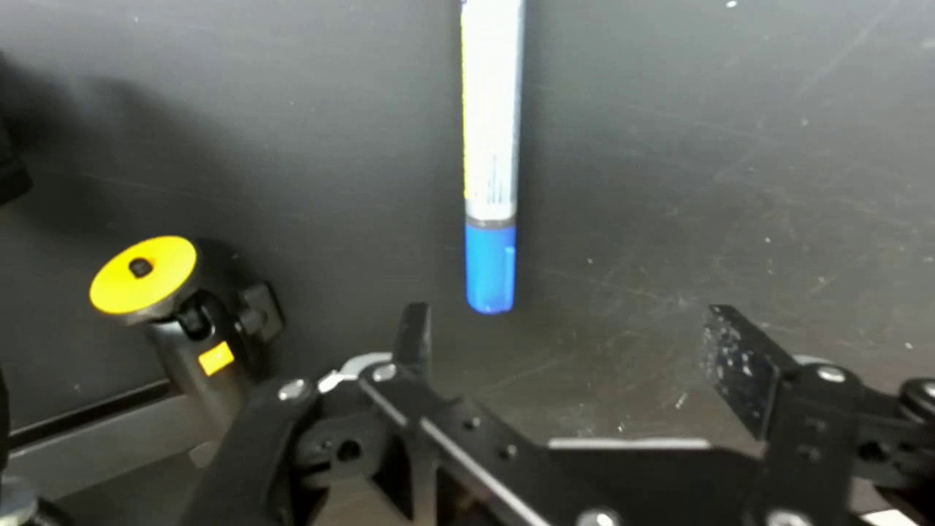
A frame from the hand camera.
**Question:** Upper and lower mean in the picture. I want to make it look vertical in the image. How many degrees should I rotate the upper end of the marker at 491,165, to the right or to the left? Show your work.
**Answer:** Ends: upper 491,0; lower 492,313
Result: 0 degrees

